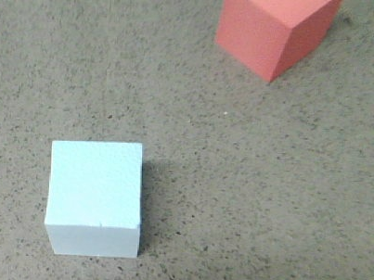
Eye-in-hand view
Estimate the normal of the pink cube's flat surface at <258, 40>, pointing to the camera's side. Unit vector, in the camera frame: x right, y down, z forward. x=-0.70, y=0.56, z=-0.44
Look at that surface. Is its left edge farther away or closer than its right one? Farther away.
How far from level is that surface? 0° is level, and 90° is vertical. 90 degrees.
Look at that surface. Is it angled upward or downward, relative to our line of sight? Down.
